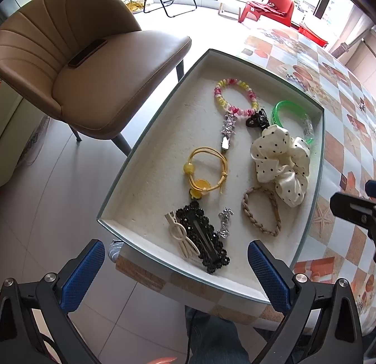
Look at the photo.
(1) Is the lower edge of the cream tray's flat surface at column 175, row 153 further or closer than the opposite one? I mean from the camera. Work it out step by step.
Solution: Normal (right, down, forward): x=0.01, y=-0.22, z=-0.98
Result: closer
